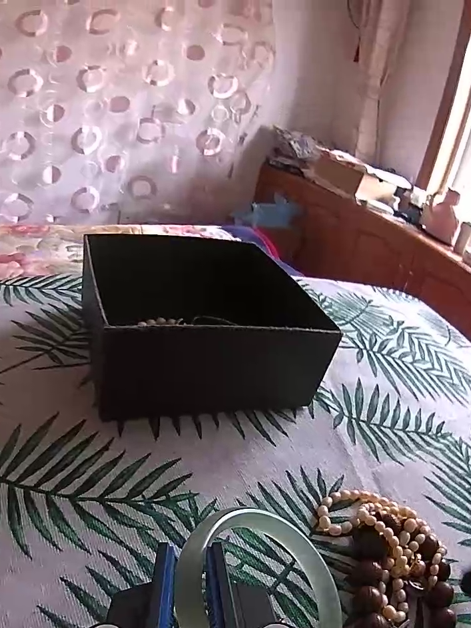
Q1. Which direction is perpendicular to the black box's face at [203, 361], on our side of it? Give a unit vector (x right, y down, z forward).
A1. x=0.35, y=0.52, z=-0.78

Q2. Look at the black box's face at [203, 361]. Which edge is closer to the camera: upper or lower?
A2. Upper.

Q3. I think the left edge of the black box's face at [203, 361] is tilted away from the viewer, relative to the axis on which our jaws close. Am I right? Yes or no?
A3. No.

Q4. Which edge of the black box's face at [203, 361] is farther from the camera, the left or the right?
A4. Right.

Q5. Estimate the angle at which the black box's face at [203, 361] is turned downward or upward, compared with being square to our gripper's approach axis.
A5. Down by 36 degrees.

